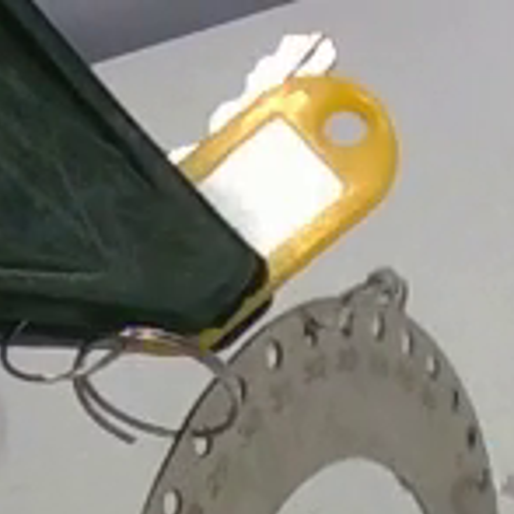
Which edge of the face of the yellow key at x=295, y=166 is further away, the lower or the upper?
upper
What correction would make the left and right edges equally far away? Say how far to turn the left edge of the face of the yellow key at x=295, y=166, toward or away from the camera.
turn it toward the camera by 5 degrees
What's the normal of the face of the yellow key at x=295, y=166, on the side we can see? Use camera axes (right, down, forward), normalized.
x=-0.10, y=-0.45, z=-0.89
